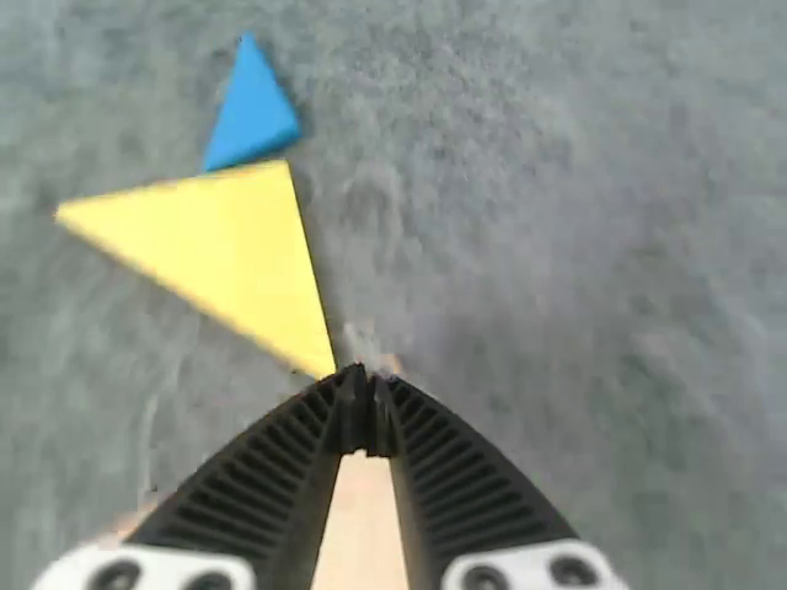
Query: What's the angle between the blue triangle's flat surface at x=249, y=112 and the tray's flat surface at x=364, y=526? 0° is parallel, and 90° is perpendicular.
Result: 5°
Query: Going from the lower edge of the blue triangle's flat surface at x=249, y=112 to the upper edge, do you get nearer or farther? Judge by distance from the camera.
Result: farther
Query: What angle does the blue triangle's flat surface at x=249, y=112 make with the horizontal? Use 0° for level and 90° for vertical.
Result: 2°
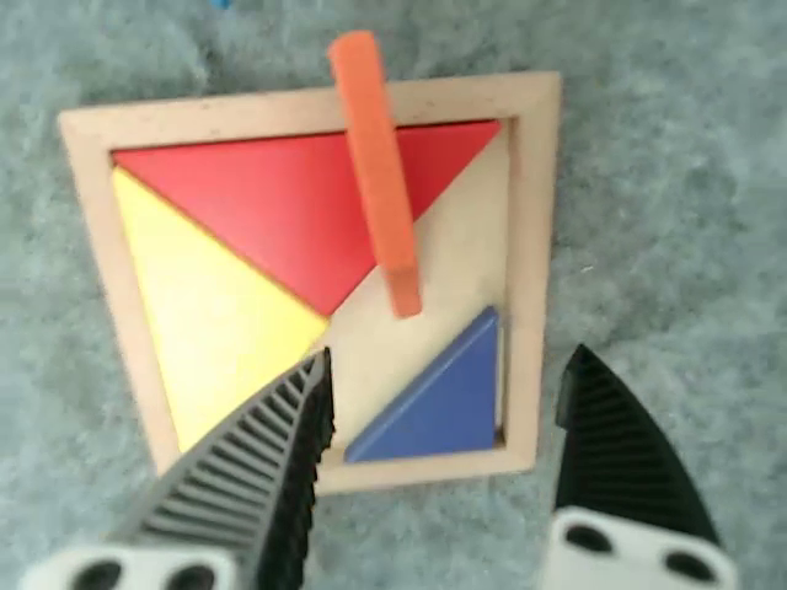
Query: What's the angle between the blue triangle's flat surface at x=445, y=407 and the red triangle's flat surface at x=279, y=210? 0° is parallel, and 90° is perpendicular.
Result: 4°
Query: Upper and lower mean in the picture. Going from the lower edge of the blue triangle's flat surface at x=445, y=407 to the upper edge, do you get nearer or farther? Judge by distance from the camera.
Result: nearer
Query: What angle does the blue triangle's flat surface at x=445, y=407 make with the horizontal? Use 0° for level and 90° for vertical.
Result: 4°
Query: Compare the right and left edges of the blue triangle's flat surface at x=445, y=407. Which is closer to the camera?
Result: left
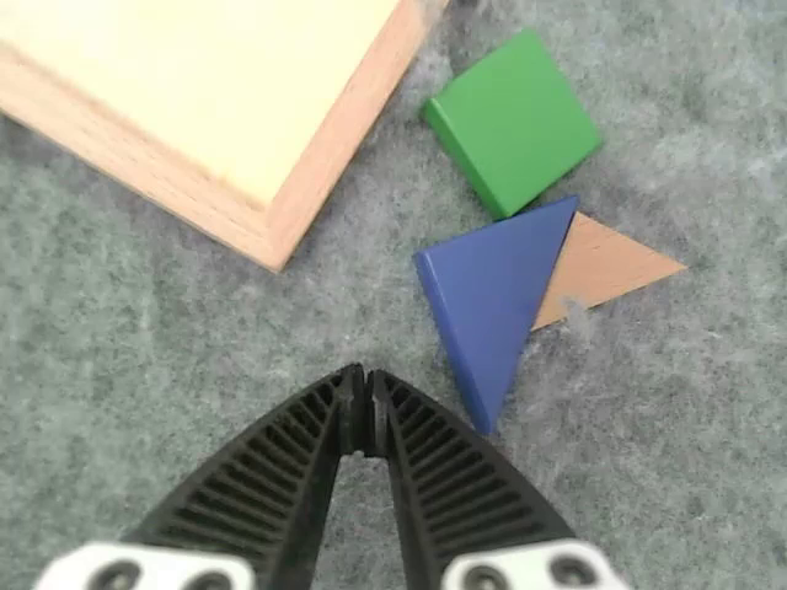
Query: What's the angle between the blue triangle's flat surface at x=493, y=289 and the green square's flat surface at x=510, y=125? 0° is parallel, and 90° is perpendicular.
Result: 2°
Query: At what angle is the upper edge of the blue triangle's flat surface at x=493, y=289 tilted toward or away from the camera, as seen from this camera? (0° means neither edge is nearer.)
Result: away by 3°
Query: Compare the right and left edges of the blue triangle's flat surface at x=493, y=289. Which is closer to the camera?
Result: left
